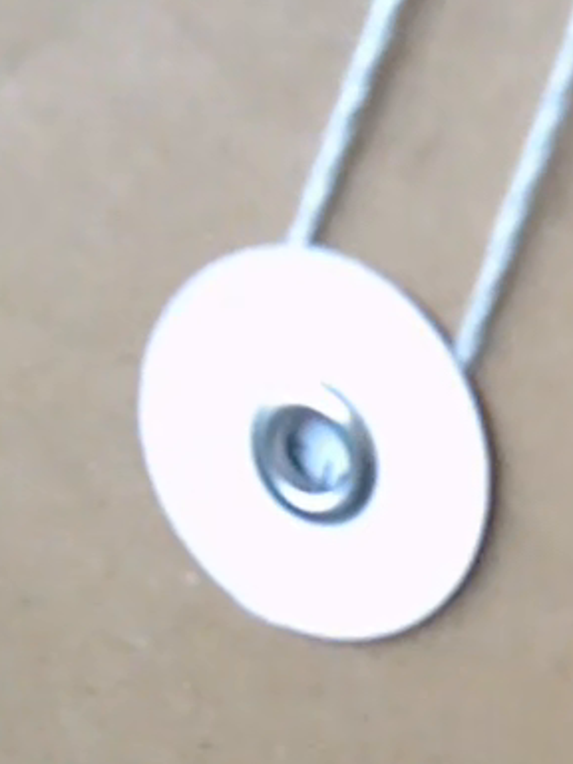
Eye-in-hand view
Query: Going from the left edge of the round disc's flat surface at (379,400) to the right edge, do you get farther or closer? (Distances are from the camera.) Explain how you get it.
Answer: Normal (right, down, forward): [-0.50, 0.26, -0.82]
Result: closer
